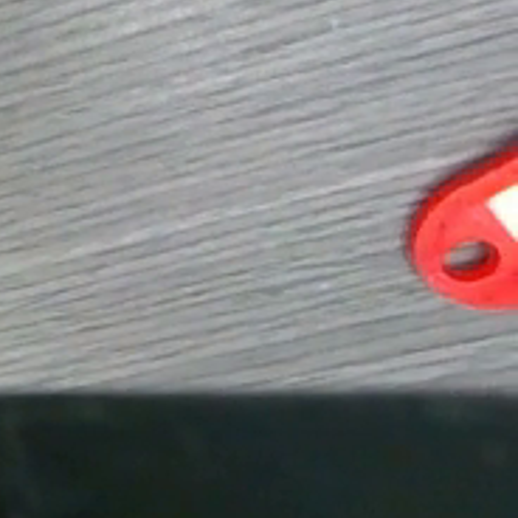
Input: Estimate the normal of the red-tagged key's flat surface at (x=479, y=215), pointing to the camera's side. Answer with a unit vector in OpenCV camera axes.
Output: x=0.22, y=0.54, z=-0.82
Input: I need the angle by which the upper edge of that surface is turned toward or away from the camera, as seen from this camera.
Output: 32 degrees toward the camera
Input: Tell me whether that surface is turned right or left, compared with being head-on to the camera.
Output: right
